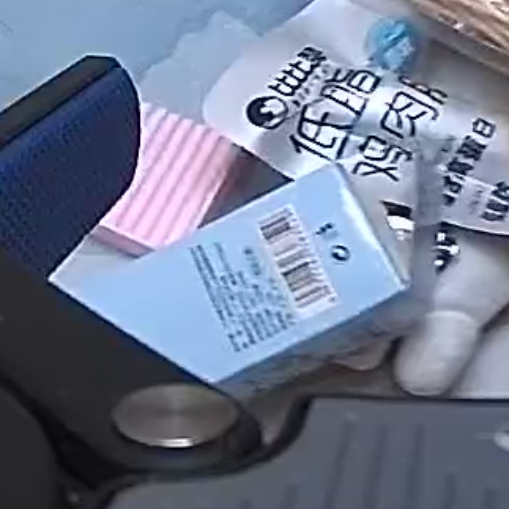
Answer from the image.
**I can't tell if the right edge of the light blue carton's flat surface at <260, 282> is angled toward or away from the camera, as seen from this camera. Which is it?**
Toward

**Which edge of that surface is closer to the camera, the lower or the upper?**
Lower

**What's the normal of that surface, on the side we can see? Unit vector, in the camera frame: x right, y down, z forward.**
[-0.28, -0.21, -0.94]

